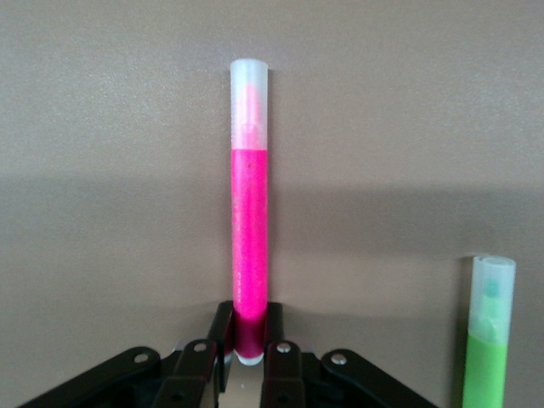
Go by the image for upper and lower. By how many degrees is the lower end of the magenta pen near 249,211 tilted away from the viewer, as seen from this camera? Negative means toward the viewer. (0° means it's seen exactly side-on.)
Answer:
8
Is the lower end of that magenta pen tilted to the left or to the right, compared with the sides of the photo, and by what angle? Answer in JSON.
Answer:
{"direction": "none", "degrees": 0}
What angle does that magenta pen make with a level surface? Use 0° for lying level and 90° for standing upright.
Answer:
3 deg.
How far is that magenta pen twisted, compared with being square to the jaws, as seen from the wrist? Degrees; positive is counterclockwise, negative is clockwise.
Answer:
-1
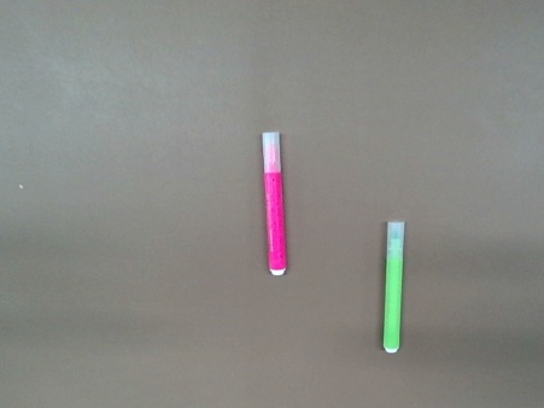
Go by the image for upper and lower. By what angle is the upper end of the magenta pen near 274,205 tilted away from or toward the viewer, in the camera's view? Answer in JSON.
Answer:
{"direction": "toward", "degrees": 5}
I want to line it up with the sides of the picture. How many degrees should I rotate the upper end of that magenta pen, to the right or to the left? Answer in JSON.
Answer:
{"turn": "right", "degrees": 3}
